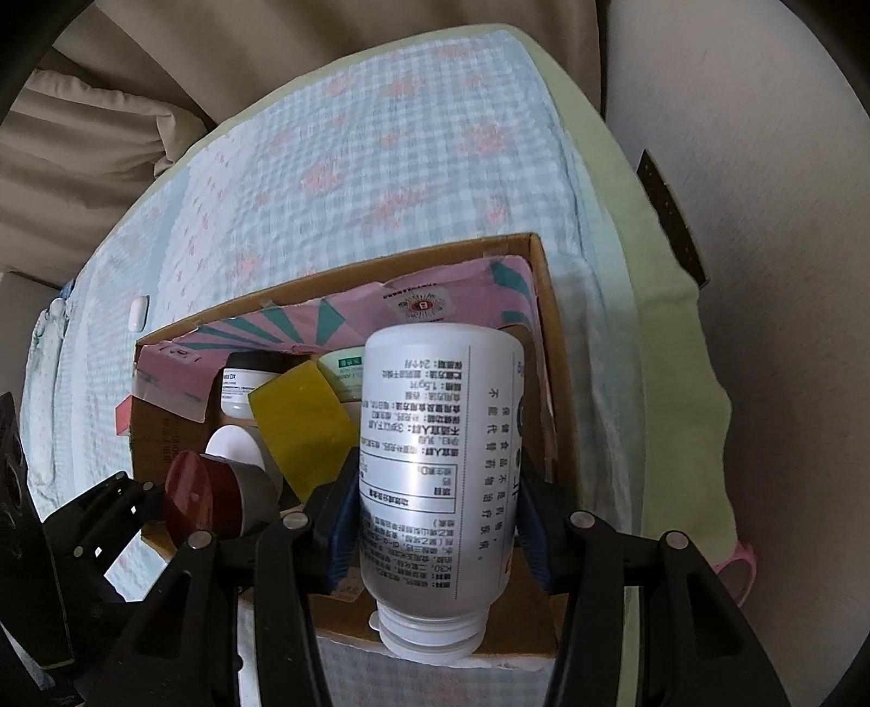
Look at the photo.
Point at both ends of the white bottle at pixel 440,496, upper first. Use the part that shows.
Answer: 448,323 and 431,664
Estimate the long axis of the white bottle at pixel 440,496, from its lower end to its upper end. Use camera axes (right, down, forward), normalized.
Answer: [0.04, -0.99, 0.11]
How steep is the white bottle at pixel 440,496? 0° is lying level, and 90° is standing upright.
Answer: 5°.
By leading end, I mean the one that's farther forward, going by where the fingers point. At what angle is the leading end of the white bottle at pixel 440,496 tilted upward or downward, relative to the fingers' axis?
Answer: 72° upward.
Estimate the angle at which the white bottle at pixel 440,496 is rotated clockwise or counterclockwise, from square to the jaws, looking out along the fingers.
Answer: 3° clockwise.
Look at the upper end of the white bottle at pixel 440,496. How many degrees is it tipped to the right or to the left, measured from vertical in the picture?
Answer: 3° to the right.
